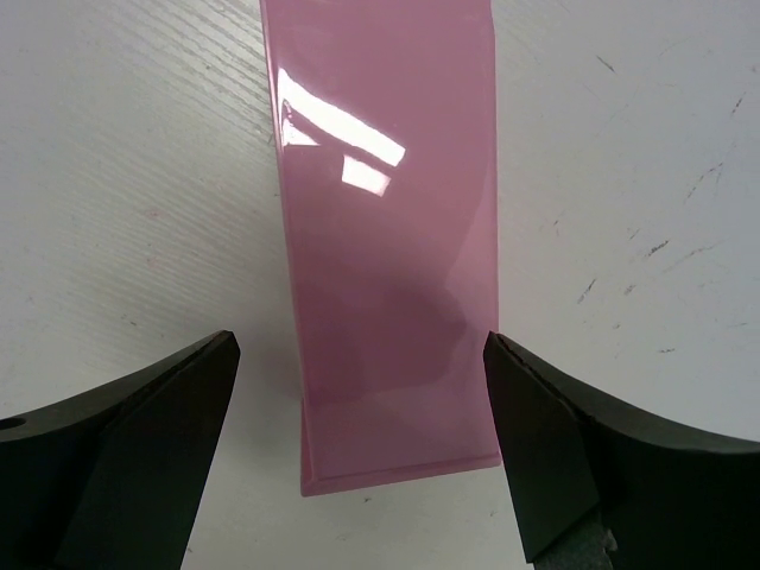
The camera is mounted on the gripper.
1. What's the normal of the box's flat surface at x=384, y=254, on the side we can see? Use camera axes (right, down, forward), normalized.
[0.18, 0.22, -0.96]
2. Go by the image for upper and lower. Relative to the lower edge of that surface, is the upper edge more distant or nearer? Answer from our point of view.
Nearer.
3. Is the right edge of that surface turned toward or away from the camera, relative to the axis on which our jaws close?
Away from the camera.
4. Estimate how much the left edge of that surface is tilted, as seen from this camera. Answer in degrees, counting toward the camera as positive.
11
